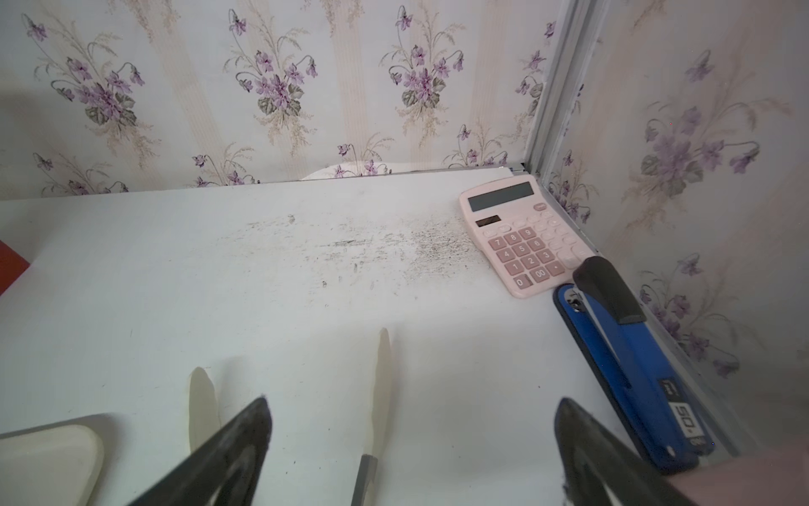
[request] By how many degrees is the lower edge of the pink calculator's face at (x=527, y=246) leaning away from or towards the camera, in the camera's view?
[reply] 43° towards.
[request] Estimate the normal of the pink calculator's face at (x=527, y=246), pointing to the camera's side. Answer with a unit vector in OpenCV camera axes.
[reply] [0.02, -0.62, -0.78]
